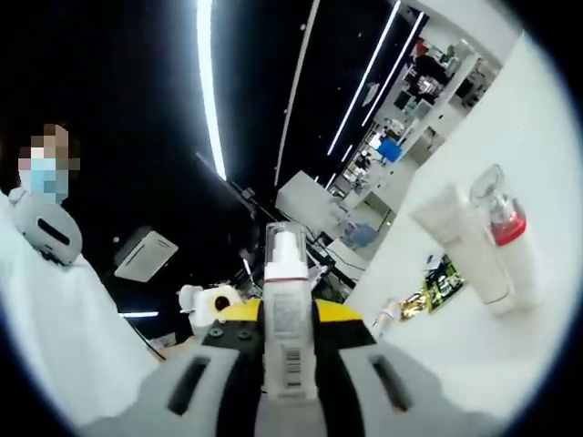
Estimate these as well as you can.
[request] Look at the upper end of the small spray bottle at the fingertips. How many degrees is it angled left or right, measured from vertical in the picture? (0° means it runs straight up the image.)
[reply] 2 degrees left.
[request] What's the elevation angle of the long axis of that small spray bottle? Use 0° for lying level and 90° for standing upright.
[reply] 41 degrees.
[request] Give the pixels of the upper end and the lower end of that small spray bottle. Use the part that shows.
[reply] (284, 222) and (289, 401)
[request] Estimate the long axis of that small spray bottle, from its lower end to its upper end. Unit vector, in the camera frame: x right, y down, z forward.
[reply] (-0.03, -0.86, 0.50)
